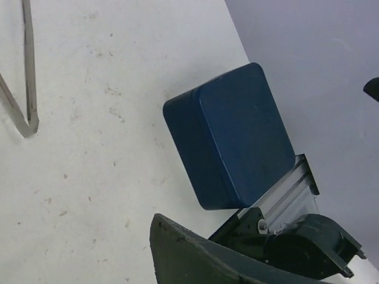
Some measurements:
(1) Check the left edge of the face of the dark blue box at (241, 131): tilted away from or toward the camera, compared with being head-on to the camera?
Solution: Toward the camera.
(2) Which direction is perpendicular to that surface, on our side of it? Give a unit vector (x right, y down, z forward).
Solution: [0.76, -0.23, -0.61]
